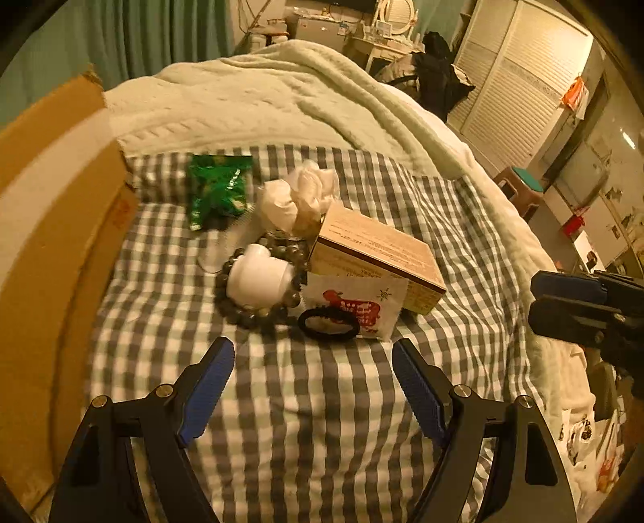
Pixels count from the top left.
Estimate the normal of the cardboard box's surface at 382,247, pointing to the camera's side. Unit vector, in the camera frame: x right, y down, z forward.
[0.34, -0.77, -0.54]
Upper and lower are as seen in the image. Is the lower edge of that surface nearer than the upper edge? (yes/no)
Yes.
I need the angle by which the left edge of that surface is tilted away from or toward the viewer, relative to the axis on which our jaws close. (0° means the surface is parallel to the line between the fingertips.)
18 degrees toward the viewer.
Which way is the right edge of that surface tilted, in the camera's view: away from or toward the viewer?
Away from the viewer.
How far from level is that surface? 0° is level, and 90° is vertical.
23 degrees.
